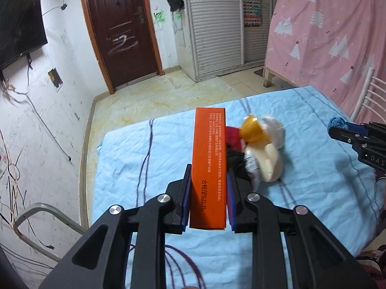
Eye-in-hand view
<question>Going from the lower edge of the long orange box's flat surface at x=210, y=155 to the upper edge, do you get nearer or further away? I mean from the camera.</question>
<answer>Further away</answer>
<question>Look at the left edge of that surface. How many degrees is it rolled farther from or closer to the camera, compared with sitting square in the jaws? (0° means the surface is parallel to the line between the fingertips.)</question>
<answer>Closer by 1°</answer>
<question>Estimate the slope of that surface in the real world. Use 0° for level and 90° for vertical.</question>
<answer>17°</answer>
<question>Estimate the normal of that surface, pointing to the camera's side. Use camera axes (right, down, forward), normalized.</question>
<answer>[-0.06, -0.41, -0.91]</answer>
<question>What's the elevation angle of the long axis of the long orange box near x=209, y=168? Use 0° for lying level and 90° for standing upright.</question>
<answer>17°</answer>
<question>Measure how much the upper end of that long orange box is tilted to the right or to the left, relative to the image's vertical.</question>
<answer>Right by 2°</answer>
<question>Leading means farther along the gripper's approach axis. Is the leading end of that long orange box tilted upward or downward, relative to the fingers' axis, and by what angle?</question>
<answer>Up by 46°</answer>
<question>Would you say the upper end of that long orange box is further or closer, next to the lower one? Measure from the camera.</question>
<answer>Further</answer>
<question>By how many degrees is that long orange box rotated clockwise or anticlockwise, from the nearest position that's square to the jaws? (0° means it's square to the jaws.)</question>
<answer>Clockwise by 3°</answer>
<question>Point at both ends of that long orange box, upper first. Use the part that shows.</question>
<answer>x=211, y=107 and x=207, y=229</answer>
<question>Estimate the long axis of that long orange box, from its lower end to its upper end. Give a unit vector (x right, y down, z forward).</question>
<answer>[0.08, -0.92, 0.38]</answer>
